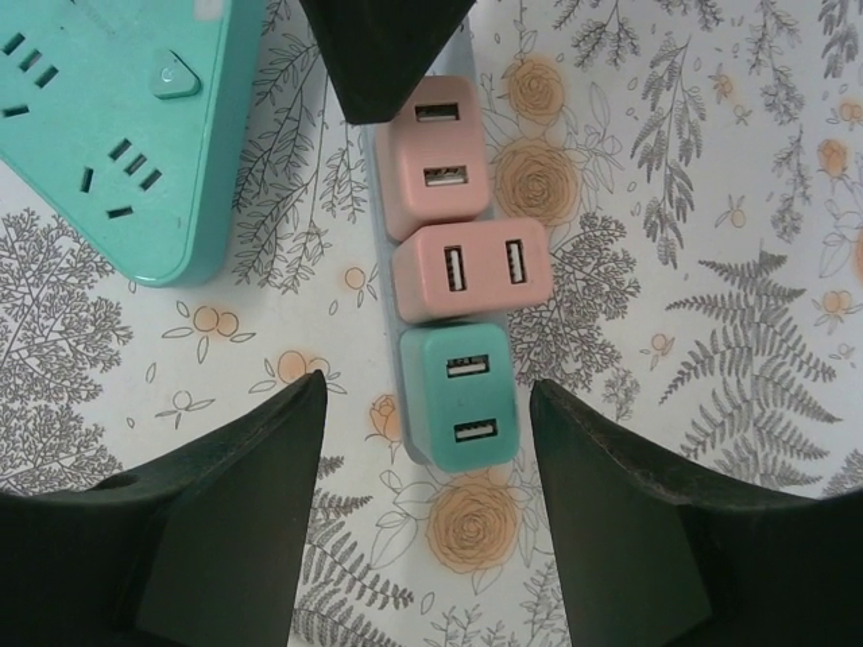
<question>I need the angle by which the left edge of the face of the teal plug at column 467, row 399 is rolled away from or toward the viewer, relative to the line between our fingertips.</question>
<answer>13° toward.</answer>
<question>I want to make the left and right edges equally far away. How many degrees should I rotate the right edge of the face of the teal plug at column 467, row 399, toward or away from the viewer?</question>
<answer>Turn it 17° toward the viewer.</answer>
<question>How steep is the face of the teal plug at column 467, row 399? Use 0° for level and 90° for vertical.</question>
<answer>2°.</answer>
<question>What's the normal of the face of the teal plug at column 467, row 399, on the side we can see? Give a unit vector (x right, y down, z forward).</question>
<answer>[0.22, 0.00, -0.98]</answer>
